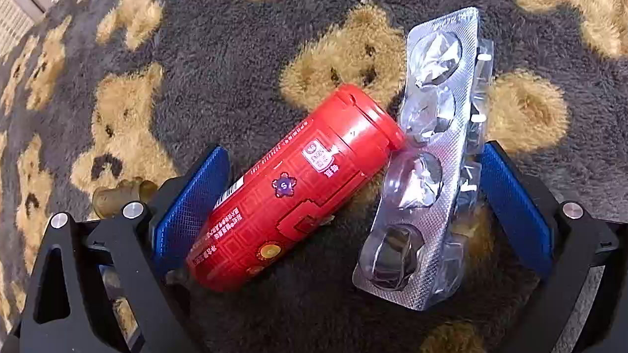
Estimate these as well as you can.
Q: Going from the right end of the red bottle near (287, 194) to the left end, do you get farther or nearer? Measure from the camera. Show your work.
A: Ends: left (195, 278); right (377, 104)
Axis, right to left (right, down, forward): x=-0.70, y=0.71, z=0.11
Result: Farther
